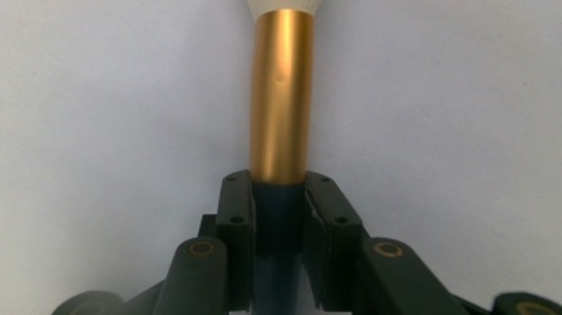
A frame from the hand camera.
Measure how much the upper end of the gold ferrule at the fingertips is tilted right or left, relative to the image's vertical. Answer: Right by 5°.
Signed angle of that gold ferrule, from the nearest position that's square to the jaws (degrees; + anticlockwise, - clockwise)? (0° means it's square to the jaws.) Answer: -3
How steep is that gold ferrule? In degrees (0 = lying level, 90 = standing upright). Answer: 3°.
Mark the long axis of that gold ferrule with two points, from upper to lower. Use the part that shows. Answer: (287, 9) and (274, 182)
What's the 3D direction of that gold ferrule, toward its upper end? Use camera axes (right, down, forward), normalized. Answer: x=0.08, y=-0.99, z=-0.09
